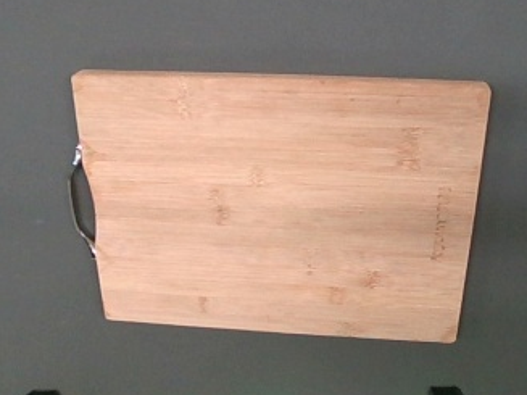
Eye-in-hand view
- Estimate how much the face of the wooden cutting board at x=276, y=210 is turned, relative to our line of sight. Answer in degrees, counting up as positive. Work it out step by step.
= Normal (right, down, forward): x=-0.14, y=0.41, z=-0.90
Result: -26
